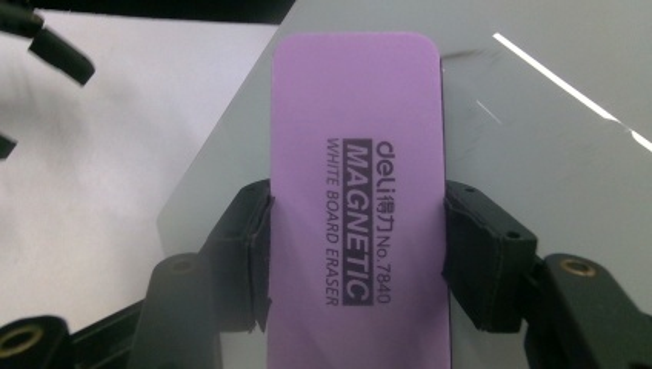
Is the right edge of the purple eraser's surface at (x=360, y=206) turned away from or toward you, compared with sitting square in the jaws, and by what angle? toward me by 3 deg
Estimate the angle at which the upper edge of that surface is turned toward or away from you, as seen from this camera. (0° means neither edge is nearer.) away from me by 1 deg
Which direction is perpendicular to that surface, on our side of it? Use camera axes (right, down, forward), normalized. [-0.05, -0.08, -1.00]
